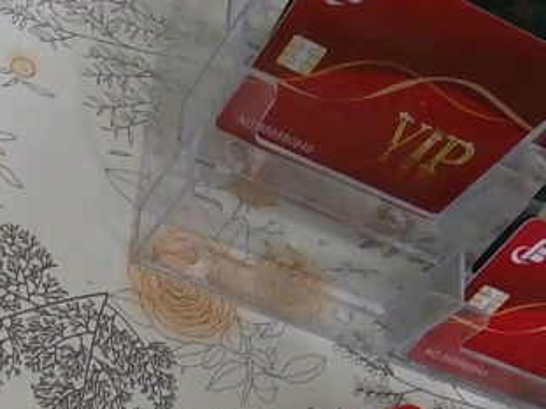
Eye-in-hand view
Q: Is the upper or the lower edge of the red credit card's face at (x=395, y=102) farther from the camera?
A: lower
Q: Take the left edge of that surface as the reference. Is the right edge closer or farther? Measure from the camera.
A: farther
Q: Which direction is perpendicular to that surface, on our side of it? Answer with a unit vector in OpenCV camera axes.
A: (0.17, 0.61, -0.77)
